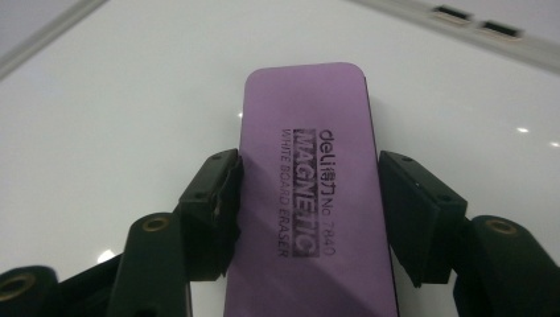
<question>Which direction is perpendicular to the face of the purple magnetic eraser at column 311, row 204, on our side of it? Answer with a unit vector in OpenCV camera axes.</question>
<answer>(-0.12, -0.39, -0.91)</answer>
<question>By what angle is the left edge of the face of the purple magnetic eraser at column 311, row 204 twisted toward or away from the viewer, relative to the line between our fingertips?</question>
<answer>away from the viewer by 8°</answer>
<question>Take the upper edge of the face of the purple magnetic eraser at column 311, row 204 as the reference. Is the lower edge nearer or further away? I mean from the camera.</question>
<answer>nearer</answer>
